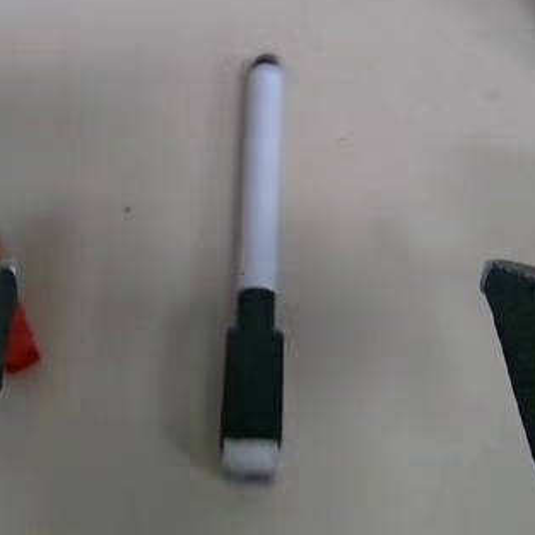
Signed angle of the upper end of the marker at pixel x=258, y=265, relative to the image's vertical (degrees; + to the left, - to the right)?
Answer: -2
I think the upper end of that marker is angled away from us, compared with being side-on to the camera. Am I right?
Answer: Yes.
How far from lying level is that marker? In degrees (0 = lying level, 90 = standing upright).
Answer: 4°.
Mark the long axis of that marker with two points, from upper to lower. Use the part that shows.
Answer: x=266, y=55 and x=250, y=481
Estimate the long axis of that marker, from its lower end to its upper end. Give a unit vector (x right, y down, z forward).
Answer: [0.03, -0.88, 0.48]
